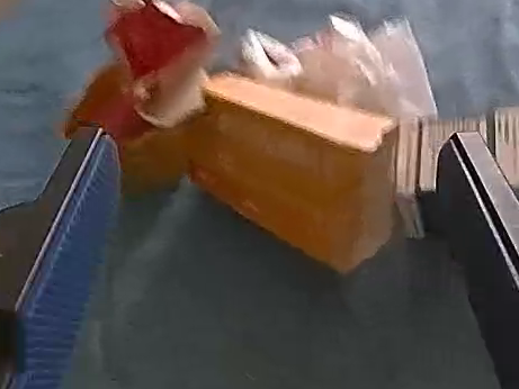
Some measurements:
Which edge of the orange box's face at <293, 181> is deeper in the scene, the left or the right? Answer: left
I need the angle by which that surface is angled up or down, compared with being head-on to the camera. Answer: 10° down
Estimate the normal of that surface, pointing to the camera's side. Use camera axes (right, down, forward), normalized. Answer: (-0.76, 0.13, -0.64)
